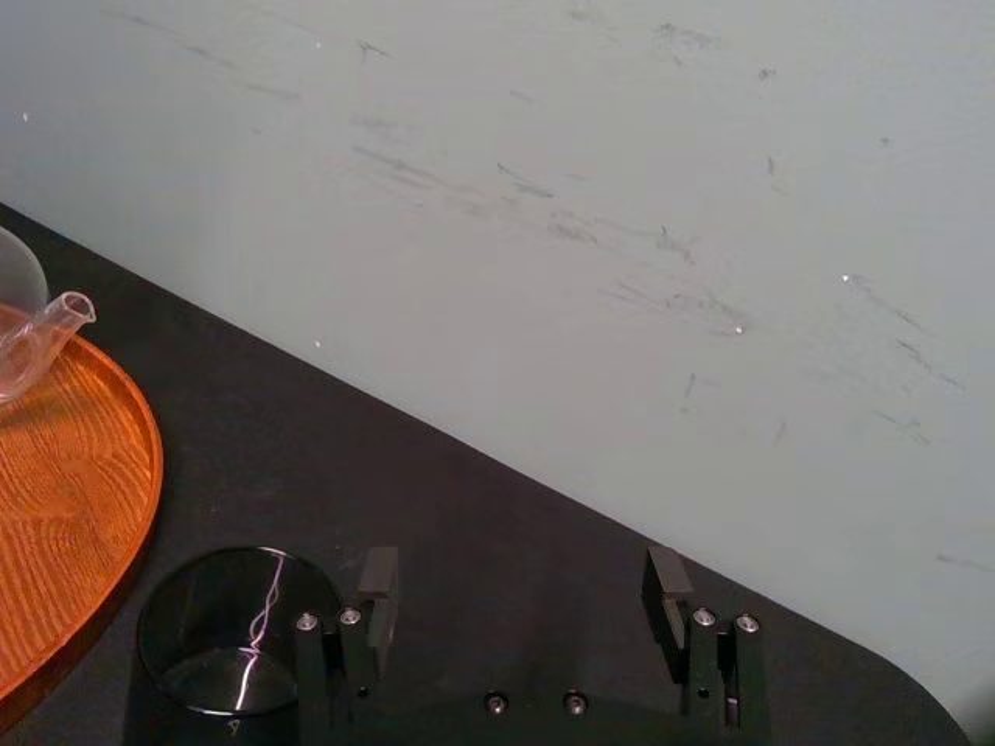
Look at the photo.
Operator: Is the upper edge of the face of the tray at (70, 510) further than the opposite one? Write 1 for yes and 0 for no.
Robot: 1
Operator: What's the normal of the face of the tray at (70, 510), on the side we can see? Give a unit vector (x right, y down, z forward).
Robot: (0.32, -0.84, -0.43)
